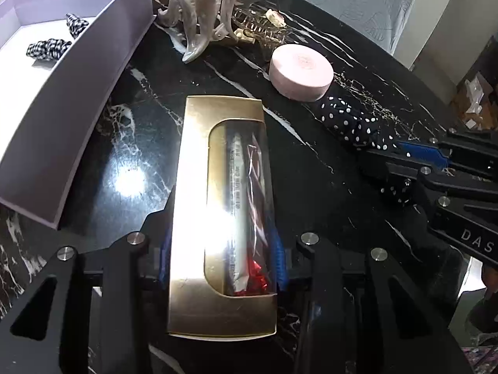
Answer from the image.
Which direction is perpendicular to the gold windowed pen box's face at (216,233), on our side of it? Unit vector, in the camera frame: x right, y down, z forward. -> [0.20, -0.34, -0.92]
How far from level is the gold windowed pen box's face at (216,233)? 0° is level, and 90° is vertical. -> 2°
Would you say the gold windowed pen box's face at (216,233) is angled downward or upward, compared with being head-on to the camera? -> Up
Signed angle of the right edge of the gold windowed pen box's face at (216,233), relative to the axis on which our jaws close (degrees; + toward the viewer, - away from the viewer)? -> -5
